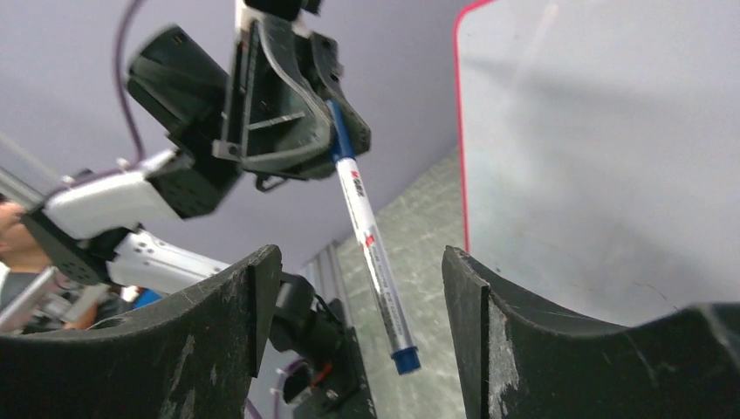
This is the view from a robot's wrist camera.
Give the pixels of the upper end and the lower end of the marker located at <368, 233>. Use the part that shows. <327, 101> and <410, 372>
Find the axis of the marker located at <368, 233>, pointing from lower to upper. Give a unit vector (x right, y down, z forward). x=-0.26, y=-0.81, z=0.53
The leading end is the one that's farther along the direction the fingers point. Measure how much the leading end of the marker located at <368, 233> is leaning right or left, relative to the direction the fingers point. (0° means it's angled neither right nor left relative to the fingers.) 16° left
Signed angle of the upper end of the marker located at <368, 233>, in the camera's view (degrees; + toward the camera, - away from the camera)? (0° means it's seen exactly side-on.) -33
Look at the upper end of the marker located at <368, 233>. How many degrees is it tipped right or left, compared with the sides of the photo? 17° left
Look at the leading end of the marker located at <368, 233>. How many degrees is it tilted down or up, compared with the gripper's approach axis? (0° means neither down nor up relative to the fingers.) 7° up
